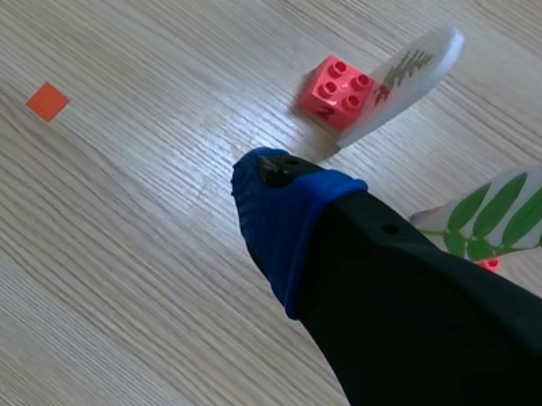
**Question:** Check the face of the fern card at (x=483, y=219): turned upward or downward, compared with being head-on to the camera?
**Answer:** Up

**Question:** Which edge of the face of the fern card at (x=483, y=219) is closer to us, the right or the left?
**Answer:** Right

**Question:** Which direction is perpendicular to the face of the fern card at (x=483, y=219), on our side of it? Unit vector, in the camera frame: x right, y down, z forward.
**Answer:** x=-0.83, y=-0.46, z=-0.31

